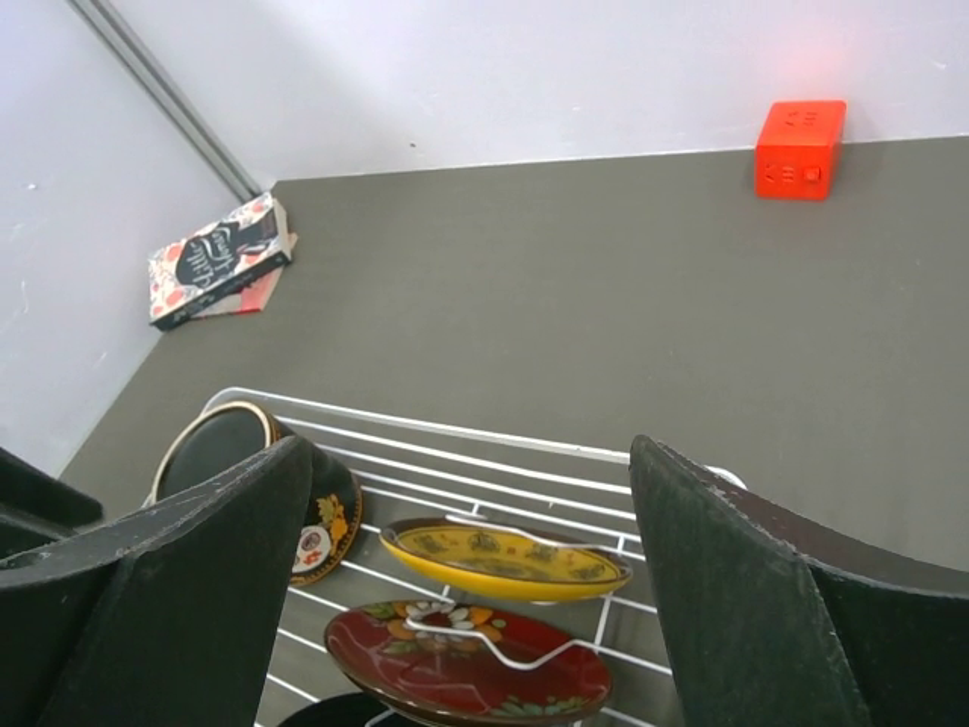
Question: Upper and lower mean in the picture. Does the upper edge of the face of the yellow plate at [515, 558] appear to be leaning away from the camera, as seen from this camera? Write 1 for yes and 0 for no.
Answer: 1

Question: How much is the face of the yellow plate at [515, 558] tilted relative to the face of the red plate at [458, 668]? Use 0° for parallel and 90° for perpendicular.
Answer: 9°.

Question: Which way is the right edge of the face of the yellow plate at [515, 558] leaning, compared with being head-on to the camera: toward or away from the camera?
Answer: Away from the camera.

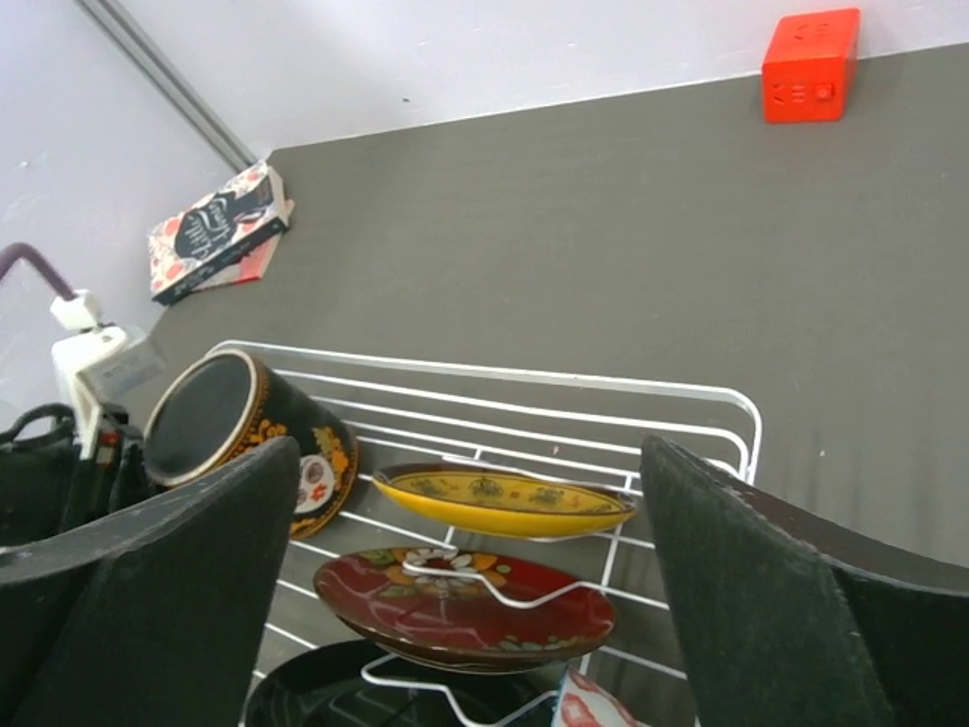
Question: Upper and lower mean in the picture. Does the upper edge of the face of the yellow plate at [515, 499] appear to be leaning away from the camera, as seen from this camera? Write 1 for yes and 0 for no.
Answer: 1

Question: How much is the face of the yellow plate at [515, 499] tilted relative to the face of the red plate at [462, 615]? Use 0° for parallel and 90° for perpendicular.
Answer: 12°.

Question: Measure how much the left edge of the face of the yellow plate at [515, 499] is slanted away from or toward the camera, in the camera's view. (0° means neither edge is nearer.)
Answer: 1° toward the camera.

